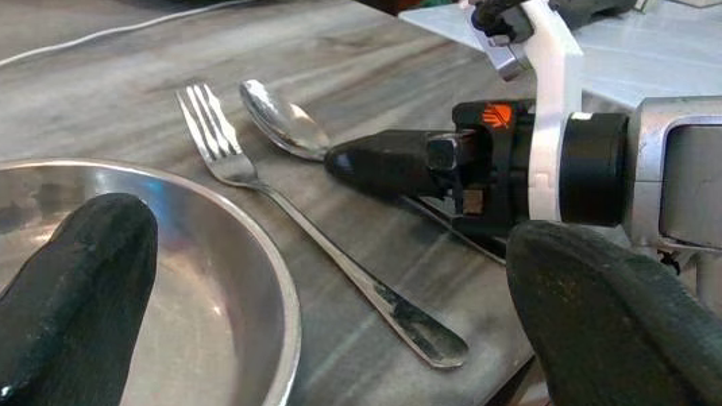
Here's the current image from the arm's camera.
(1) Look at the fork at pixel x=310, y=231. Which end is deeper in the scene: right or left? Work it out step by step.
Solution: Ends: left x=167, y=101; right x=459, y=366
Axis, right to left (right, down, forward): (-0.68, -0.54, 0.49)
Result: Left.
